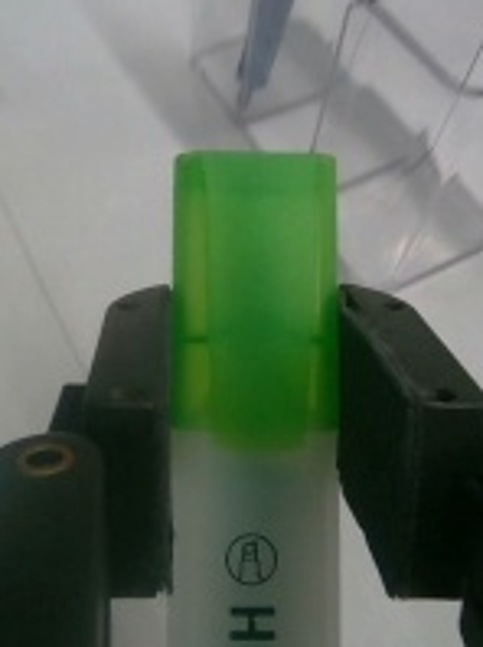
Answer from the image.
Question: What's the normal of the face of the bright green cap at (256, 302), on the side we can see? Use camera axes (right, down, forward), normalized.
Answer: x=0.17, y=-0.08, z=-0.98

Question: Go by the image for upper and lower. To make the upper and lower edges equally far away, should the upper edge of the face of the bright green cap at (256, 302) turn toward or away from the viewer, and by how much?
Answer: turn it 7 degrees toward the viewer

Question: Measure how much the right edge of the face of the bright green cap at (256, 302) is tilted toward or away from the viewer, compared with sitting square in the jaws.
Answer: 6 degrees away

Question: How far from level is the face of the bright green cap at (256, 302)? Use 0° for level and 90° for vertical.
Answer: 25 degrees

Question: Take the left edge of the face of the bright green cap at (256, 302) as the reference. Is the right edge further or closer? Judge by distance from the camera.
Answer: further

